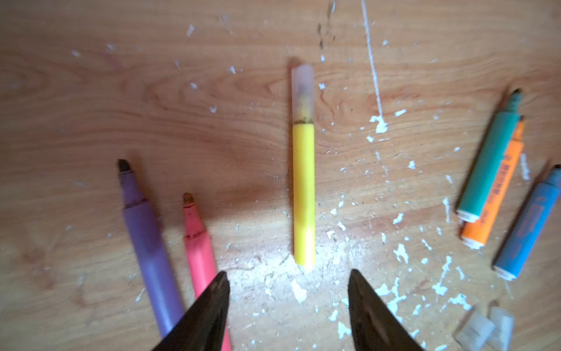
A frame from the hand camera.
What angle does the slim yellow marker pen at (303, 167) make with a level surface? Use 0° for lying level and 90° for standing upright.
1°.
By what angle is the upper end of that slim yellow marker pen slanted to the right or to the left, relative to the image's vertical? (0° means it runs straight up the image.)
0°.
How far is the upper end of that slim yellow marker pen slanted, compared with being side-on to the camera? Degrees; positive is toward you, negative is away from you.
5
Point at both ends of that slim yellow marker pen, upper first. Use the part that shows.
(303, 64) and (304, 268)
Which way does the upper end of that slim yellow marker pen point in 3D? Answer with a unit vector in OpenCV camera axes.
x=-0.01, y=-0.99, z=-0.10
